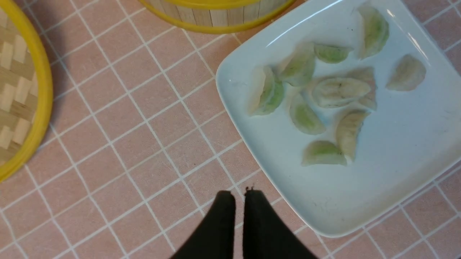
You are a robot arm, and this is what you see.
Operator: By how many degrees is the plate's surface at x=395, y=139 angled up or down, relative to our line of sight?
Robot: 6° up.
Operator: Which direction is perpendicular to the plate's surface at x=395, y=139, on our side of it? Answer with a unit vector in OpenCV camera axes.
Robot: [-0.01, -0.12, -0.99]
